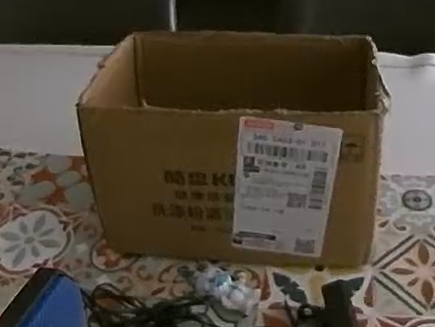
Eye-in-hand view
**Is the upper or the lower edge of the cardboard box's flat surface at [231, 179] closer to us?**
the upper edge

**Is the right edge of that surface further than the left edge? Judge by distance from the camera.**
no

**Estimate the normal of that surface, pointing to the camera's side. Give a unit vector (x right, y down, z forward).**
(-0.17, 0.56, -0.81)

